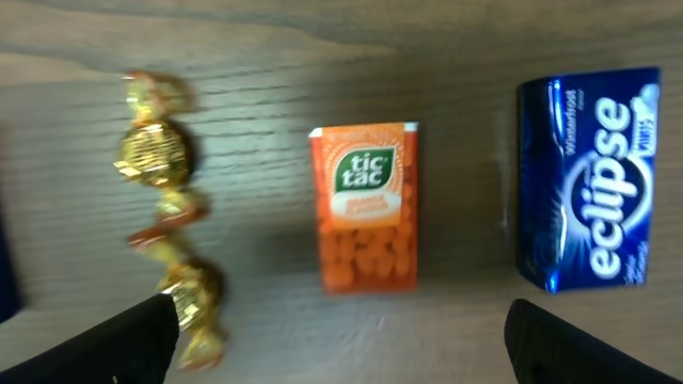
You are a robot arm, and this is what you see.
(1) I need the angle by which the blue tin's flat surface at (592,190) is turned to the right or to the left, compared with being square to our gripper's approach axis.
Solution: 0°
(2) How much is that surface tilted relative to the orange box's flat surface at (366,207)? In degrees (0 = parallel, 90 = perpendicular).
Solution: 6°
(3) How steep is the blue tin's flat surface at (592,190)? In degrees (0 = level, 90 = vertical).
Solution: 7°
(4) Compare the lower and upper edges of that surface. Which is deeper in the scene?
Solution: the lower edge
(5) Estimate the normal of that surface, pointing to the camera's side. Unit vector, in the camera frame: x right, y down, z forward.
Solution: x=-0.05, y=0.13, z=-0.99
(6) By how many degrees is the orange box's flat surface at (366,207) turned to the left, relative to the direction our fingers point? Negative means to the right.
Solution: -6
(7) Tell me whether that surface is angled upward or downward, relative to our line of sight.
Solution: downward
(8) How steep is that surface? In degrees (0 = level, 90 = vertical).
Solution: 2°
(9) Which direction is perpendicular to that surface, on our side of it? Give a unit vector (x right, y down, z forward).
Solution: x=0.05, y=0.19, z=-0.98
